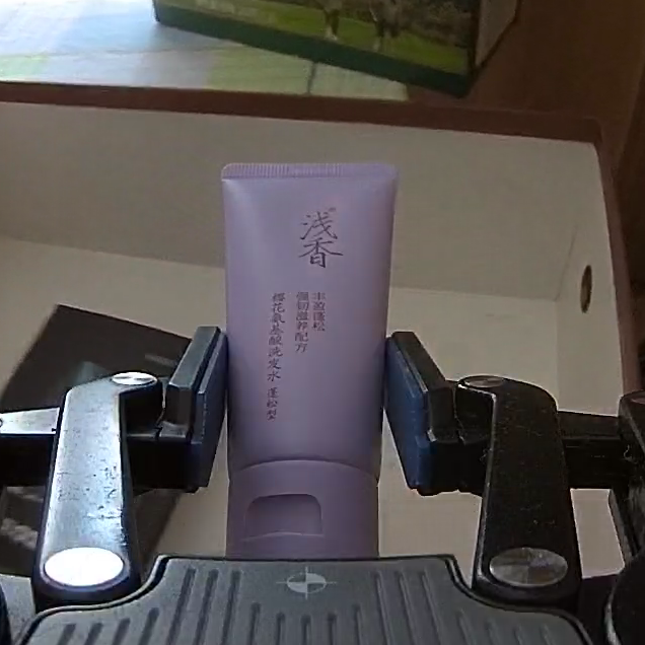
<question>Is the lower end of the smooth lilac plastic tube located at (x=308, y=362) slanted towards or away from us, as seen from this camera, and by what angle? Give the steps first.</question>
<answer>Ends: lower (x=302, y=559); upper (x=314, y=162)
Axis, upper to lower (right, down, forward): x=-0.03, y=1.00, z=0.07
Result: Away by 7 degrees</answer>
